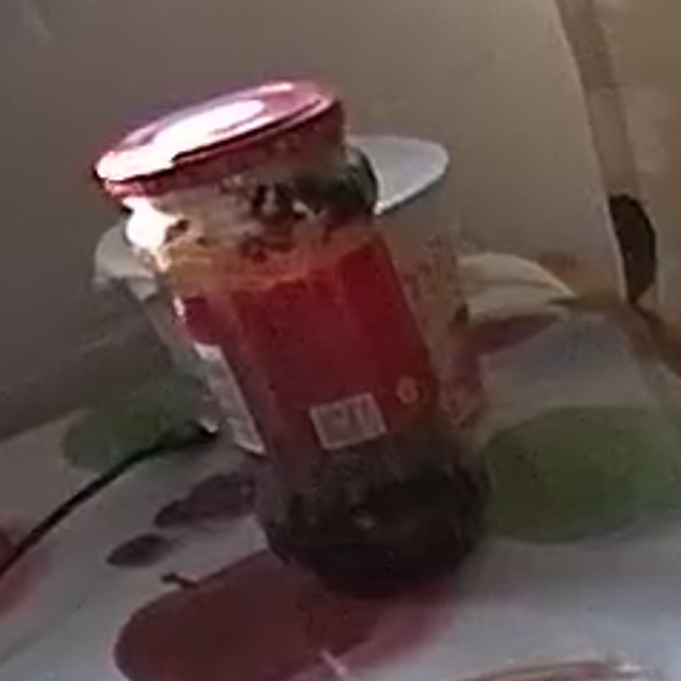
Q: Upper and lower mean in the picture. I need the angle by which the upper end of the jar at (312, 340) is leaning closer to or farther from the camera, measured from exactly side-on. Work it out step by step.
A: Ends: upper (199, 102); lower (415, 586)
Axis, lower to upper (right, down, forward): [-0.34, -0.88, -0.33]
Result: 20° closer to the camera
